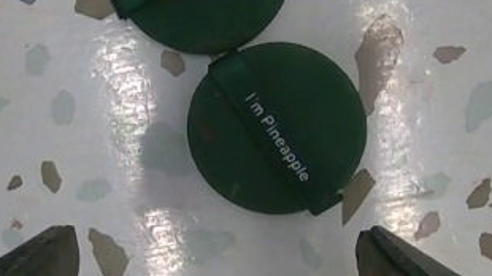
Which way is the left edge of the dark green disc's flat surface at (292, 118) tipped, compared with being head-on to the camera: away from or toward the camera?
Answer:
Toward.
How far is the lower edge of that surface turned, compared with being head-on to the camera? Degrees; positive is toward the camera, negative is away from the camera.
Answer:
-3
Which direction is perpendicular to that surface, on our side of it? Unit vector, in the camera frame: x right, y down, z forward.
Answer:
x=0.18, y=0.07, z=-0.98
